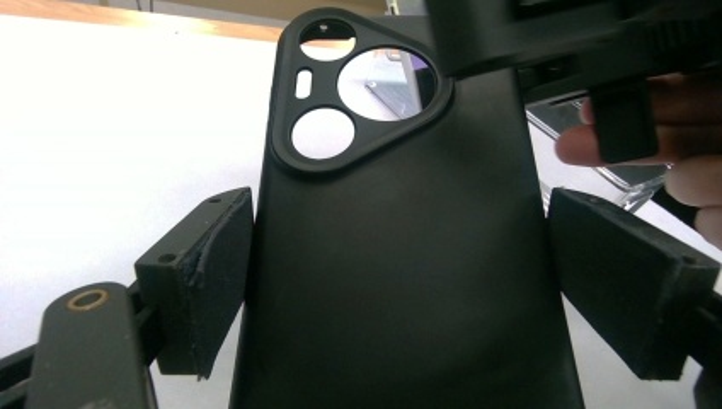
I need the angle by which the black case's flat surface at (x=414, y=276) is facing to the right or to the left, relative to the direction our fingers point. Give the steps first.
Normal (right, down, forward): [0.05, -0.33, -0.94]
Fingers: [0.00, -0.30, 0.95]
Result: To the right by 4 degrees.
